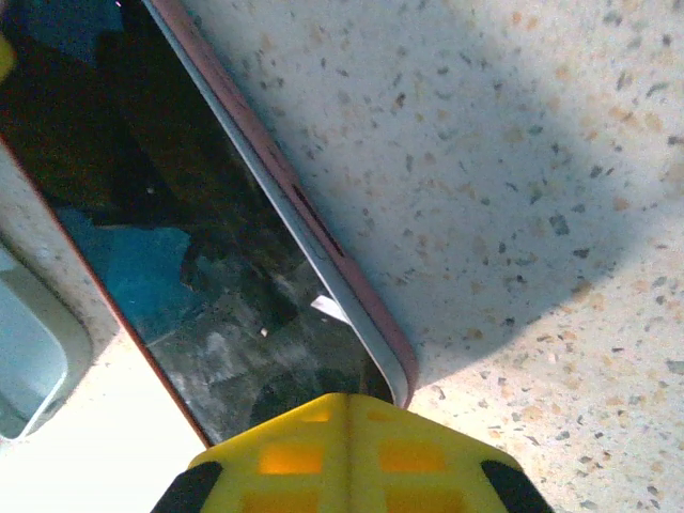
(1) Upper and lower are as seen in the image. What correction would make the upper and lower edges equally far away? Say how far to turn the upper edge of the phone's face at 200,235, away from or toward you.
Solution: Turn it 15° away from me.
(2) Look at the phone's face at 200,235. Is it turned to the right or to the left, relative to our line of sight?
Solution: Left.
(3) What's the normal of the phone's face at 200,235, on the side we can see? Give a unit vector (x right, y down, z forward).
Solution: x=-0.37, y=0.24, z=-0.90
